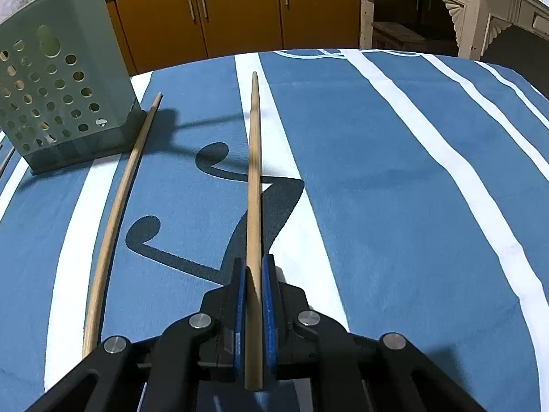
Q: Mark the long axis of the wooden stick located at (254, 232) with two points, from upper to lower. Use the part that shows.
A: (255, 72) and (254, 390)
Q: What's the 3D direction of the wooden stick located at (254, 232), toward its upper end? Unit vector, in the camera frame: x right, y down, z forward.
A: x=-0.04, y=-0.77, z=0.63
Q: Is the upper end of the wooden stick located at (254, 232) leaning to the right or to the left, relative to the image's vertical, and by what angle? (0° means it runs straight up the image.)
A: 0 degrees
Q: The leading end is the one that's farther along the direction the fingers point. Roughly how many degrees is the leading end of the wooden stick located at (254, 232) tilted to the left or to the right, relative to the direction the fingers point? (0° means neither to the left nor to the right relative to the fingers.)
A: 0 degrees
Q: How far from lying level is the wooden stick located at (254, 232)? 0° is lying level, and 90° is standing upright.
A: 1 degree
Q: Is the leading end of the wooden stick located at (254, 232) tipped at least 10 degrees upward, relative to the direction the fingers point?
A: yes
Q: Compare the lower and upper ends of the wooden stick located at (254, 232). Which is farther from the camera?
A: upper
